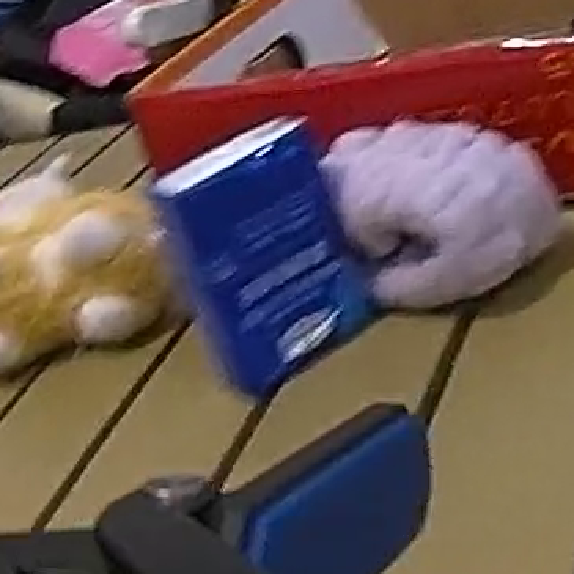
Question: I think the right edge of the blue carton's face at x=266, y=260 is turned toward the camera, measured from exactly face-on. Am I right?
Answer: No.

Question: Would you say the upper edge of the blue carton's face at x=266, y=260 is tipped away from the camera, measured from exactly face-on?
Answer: No.

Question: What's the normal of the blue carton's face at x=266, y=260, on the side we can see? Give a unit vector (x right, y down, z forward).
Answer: x=0.43, y=0.25, z=-0.87

